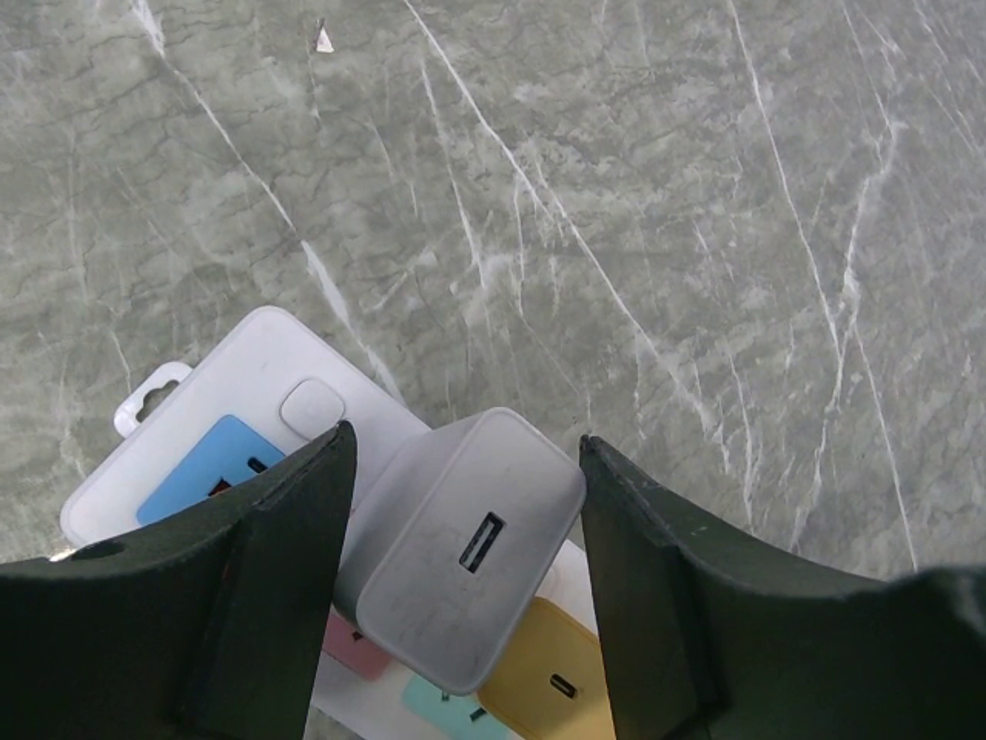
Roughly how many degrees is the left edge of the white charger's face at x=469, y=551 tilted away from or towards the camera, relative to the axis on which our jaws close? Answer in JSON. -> {"direction": "towards", "degrees": 20}
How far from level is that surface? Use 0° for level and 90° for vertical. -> 4°
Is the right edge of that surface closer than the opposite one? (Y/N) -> N
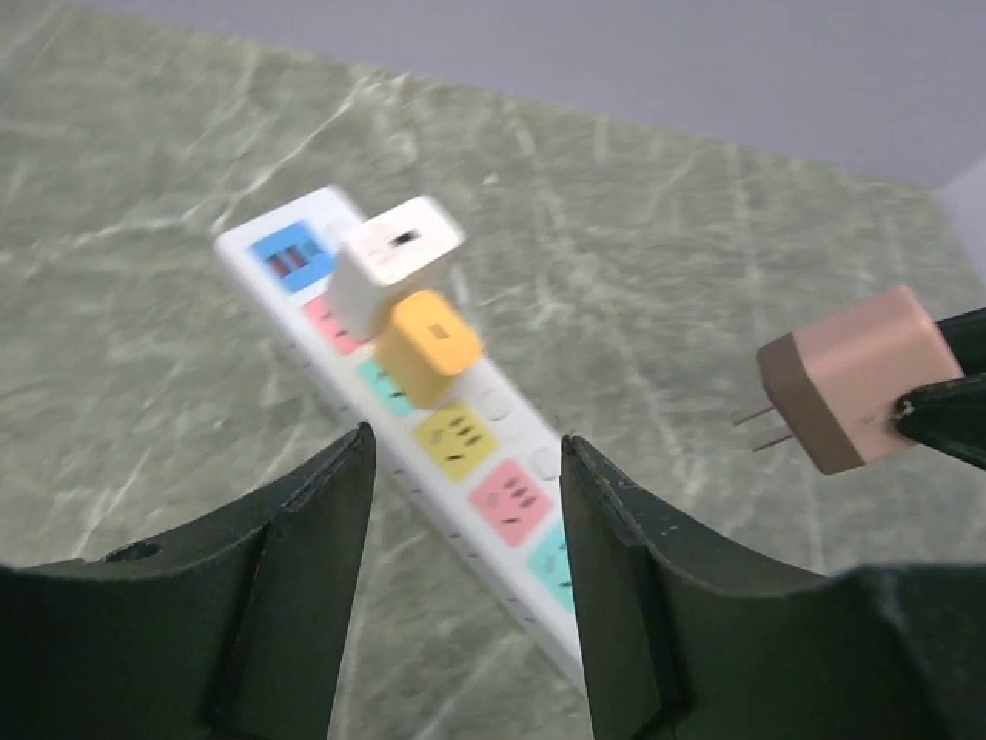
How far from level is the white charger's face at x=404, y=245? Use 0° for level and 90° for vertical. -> 1°
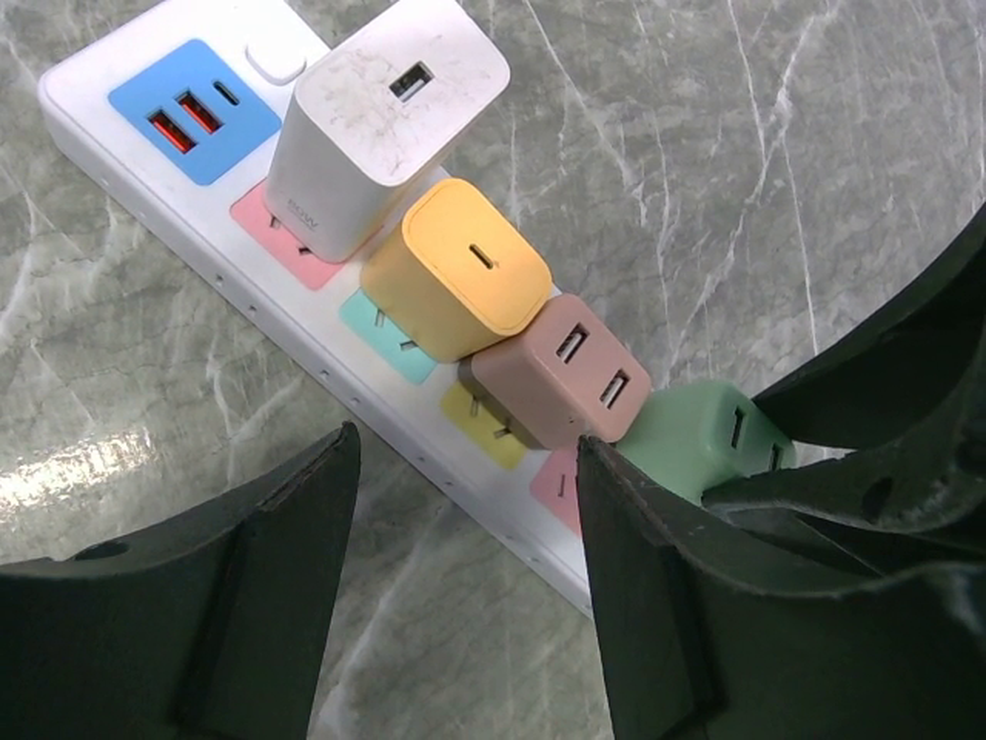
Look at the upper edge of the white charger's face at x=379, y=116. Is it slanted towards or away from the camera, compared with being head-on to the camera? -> away
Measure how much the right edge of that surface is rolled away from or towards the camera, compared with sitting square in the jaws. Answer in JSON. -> {"direction": "away", "degrees": 27}
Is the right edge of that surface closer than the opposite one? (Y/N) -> N
